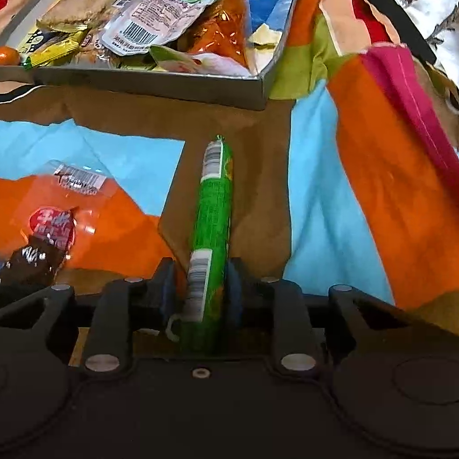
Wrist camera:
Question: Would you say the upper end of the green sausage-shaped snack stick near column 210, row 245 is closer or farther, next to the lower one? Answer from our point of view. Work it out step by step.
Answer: Ends: upper column 220, row 135; lower column 200, row 353
Axis, lower to upper (right, down, forward): (0.02, -0.70, 0.72)
Result: farther

